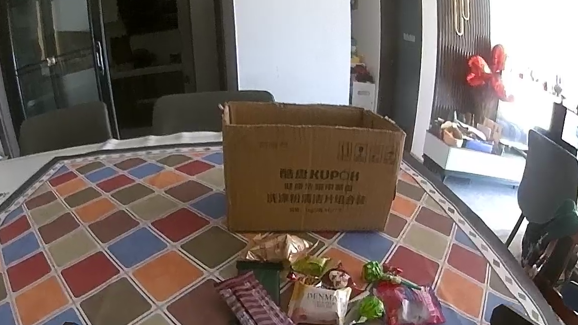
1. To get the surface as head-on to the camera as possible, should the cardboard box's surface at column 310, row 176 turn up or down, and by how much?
Turn it up by 26 deg.
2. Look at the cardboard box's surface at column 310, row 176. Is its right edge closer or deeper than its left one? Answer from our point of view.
Deeper.
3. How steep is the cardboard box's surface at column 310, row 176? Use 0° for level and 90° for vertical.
88 deg.
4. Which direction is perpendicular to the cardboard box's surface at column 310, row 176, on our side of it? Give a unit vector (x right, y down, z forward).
[0.12, 0.39, -0.91]
